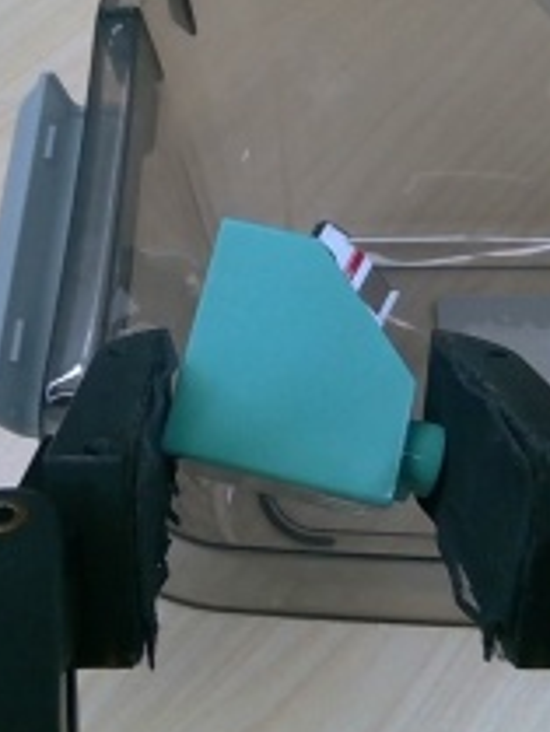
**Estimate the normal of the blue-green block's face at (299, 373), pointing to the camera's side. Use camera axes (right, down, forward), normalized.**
(0.02, -0.33, -0.94)

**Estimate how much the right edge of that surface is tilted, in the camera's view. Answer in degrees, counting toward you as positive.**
-3

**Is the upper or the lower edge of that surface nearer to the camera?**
the lower edge

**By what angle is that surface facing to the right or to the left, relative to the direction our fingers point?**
2 degrees to the left

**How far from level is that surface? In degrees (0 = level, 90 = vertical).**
4 degrees

